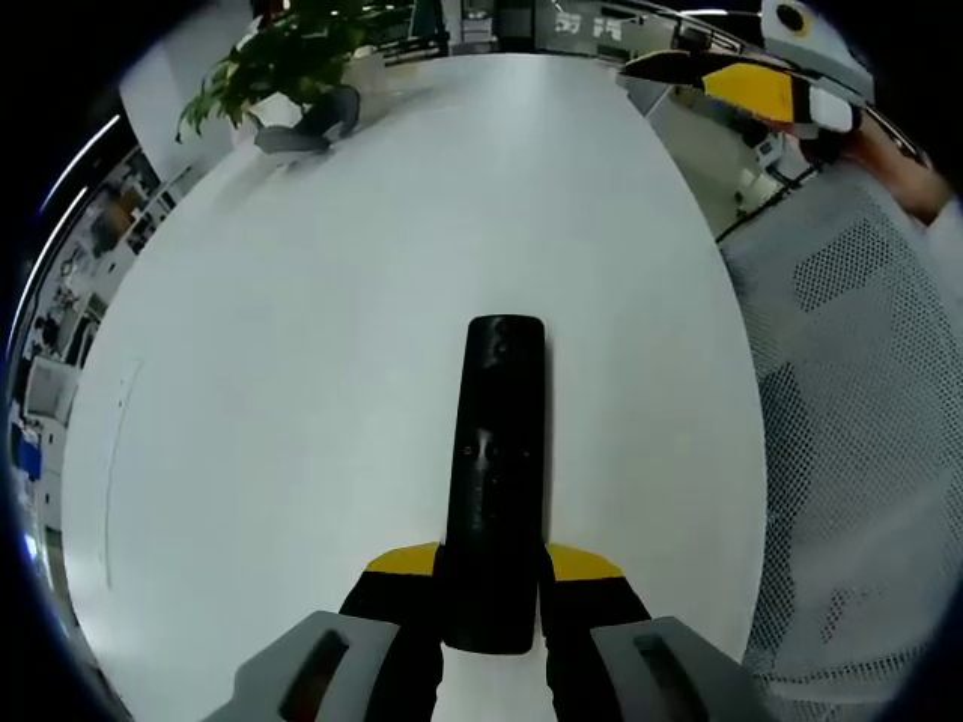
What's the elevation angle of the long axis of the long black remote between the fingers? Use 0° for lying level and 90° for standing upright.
0°.
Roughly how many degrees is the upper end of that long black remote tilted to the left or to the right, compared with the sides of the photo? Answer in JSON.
{"direction": "right", "degrees": 6}
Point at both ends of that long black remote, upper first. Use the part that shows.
column 513, row 315 and column 477, row 652
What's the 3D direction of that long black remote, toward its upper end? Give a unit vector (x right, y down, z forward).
(0.12, -0.89, 0.44)
